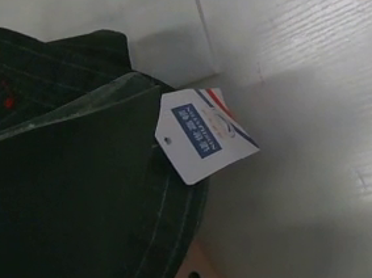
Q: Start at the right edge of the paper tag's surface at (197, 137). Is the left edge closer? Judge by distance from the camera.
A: yes
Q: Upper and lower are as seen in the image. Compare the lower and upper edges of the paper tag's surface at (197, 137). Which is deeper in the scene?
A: the upper edge
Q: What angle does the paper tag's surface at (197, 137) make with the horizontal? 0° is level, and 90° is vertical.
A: 90°
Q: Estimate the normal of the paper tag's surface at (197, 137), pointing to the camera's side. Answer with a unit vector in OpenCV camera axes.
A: x=0.64, y=-0.47, z=-0.61
